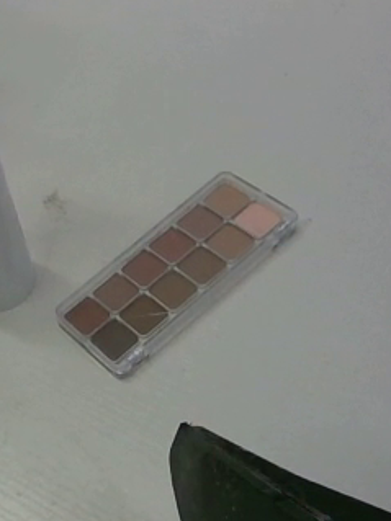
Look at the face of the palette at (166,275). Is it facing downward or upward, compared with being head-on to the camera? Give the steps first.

Normal (right, down, forward): (0.03, -0.59, -0.80)
Result: upward

